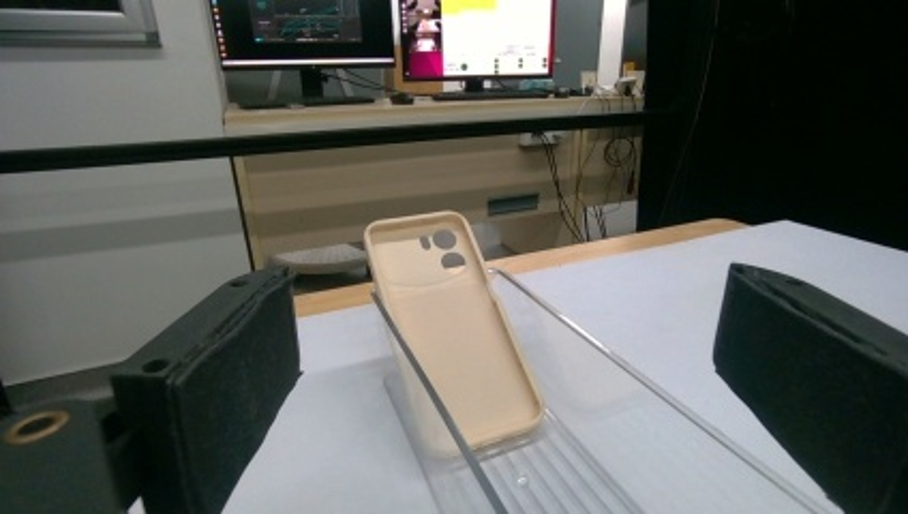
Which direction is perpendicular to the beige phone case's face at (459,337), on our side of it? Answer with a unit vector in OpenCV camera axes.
[0.13, -0.55, -0.82]
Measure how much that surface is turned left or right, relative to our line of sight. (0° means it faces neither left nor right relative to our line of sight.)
9° right.
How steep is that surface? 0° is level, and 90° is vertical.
37°.
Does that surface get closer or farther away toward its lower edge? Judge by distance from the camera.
Closer.
